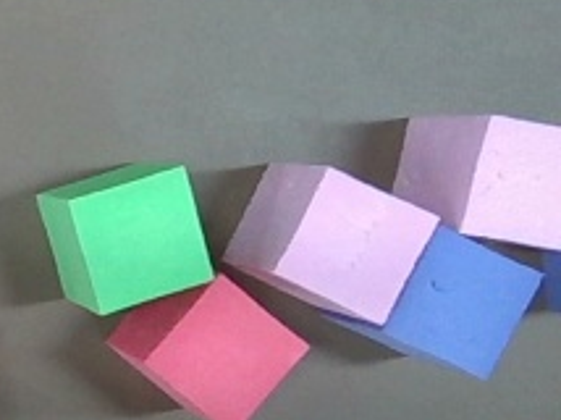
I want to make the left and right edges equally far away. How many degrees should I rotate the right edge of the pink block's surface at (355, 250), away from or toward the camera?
turn it 30 deg toward the camera

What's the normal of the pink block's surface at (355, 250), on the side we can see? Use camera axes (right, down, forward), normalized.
(0.45, 0.05, -0.89)

